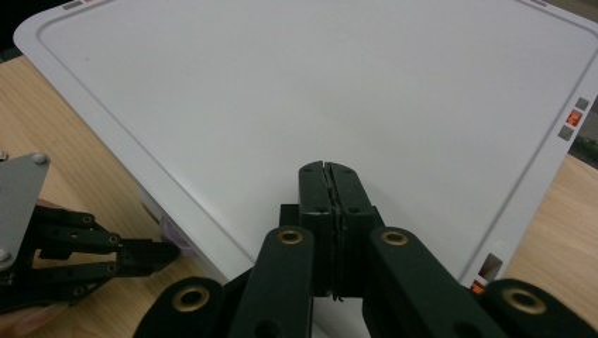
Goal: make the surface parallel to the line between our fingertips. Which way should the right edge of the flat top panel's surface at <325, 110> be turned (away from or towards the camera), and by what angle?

turn it 3 degrees towards the camera

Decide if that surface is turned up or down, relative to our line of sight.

up

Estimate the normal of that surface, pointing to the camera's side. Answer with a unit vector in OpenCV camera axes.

[0.06, -0.55, -0.83]

